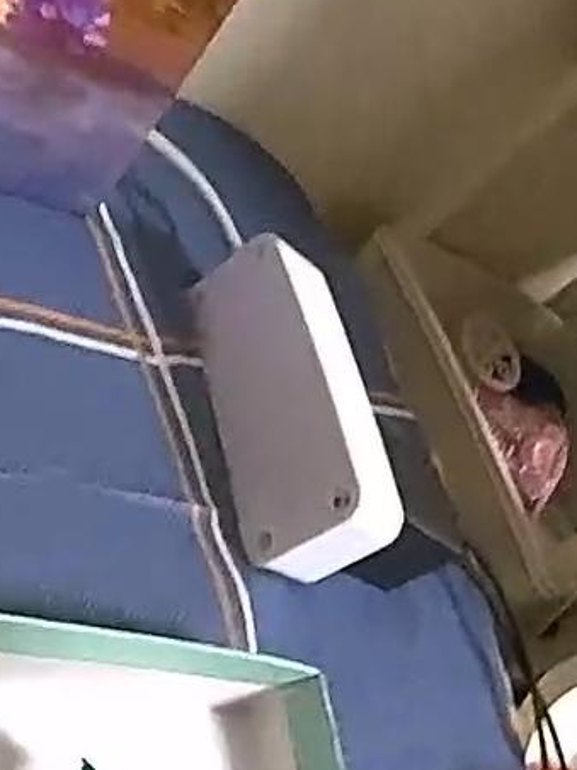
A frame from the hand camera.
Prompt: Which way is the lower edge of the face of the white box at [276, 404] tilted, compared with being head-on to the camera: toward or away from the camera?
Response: toward

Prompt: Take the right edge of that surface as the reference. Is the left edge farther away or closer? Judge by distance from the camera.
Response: farther away

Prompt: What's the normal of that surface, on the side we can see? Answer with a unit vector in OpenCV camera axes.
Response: (-0.57, -0.34, -0.75)

